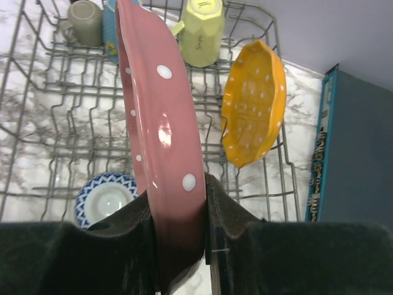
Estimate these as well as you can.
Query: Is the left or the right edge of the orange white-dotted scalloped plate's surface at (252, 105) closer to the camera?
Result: the right edge
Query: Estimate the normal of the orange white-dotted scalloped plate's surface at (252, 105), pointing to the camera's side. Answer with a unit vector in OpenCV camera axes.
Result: (-0.97, -0.05, -0.22)
